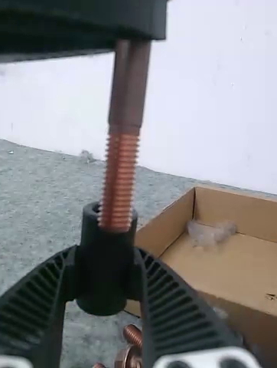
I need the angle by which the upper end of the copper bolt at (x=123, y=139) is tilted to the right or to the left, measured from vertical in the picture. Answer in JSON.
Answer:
{"direction": "right", "degrees": 7}
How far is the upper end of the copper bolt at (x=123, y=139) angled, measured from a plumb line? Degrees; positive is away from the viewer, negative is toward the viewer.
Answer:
1
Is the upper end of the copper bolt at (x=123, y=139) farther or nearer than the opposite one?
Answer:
nearer
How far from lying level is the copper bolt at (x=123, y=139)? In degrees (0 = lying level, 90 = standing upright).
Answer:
83°
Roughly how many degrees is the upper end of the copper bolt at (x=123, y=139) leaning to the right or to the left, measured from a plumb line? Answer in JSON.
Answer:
{"direction": "right", "degrees": 7}
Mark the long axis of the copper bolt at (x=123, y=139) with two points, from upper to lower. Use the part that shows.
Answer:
(x=135, y=40) and (x=111, y=231)
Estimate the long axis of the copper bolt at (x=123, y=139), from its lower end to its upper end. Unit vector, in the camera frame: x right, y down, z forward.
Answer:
[0.14, -0.93, -0.34]
